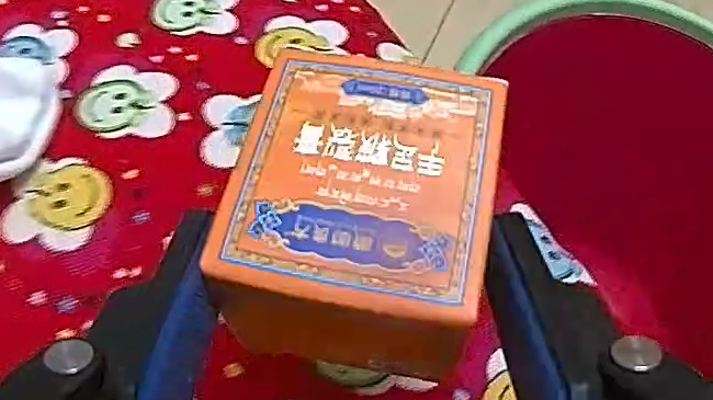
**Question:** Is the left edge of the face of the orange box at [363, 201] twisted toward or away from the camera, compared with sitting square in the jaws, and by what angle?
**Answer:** 0 degrees.

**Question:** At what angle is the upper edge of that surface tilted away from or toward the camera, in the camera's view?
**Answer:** Away by 27 degrees.

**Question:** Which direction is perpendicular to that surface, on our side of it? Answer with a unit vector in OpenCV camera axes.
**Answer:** [0.01, -0.46, -0.89]

